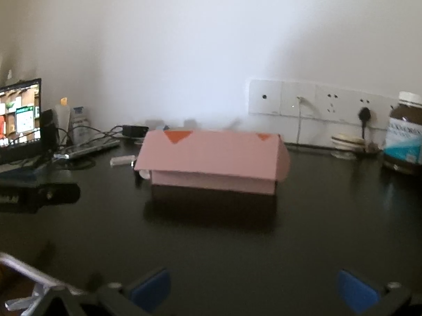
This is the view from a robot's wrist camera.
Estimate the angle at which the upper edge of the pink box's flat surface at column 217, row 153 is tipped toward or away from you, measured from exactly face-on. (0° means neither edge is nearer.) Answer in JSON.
{"direction": "away", "degrees": 28}

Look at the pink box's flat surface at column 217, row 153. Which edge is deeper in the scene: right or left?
the left edge

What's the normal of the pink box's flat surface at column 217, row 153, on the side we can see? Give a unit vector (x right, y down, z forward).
x=-0.22, y=-0.44, z=-0.87

